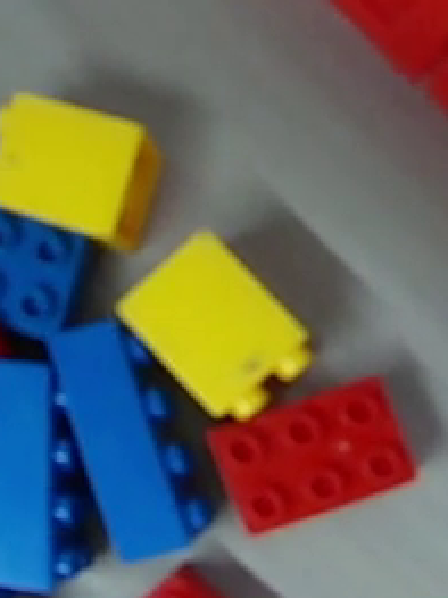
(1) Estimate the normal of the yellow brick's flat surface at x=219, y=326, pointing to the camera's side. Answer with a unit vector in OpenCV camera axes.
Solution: x=-0.12, y=-0.09, z=-0.99
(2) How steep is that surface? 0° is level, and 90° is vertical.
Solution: 0 degrees
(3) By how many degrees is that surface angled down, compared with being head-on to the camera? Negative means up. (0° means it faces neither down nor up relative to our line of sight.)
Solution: -4
